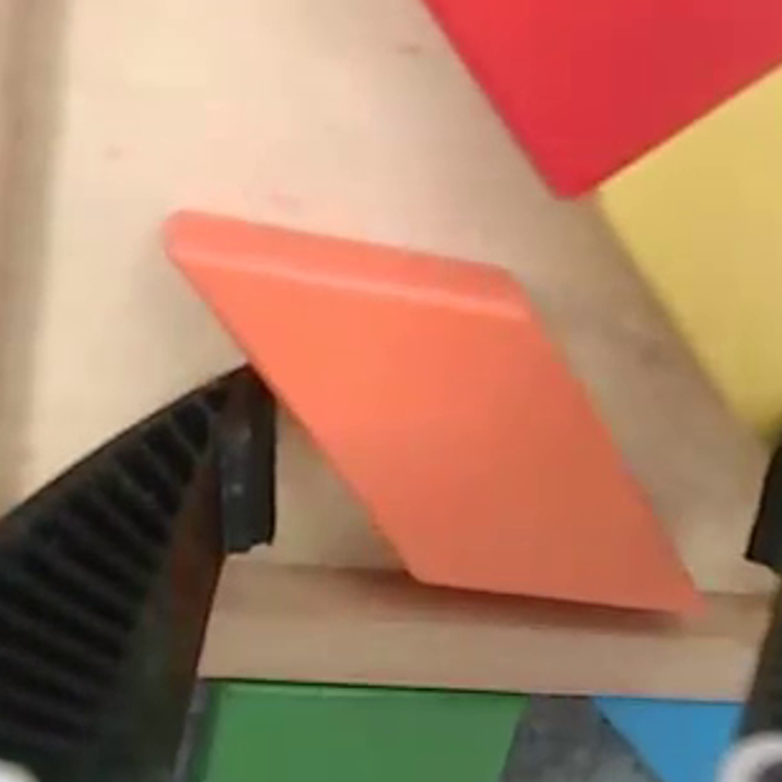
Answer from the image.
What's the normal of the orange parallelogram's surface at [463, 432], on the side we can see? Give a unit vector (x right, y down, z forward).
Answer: x=0.15, y=0.53, z=-0.84
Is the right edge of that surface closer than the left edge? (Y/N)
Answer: N
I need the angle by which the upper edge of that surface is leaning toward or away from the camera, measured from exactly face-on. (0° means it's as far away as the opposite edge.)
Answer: Toward by 35 deg
